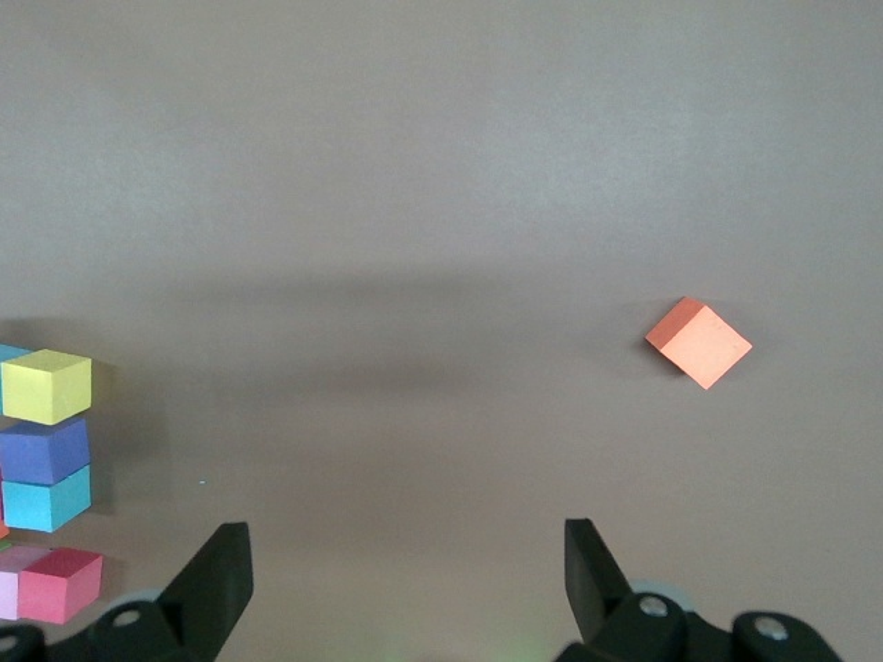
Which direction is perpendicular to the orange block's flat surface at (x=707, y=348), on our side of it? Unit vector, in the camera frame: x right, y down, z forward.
[-0.12, 0.22, -0.97]

